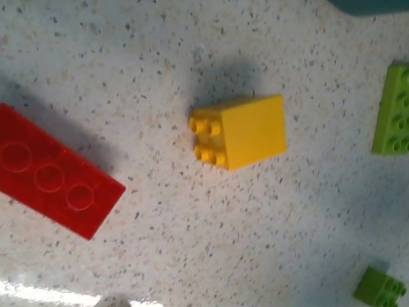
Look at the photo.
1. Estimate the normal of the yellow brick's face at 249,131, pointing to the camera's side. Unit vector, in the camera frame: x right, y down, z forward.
x=0.47, y=0.13, z=-0.87
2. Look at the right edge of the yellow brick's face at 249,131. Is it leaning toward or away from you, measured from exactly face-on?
away
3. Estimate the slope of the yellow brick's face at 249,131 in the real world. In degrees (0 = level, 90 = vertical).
1 degree
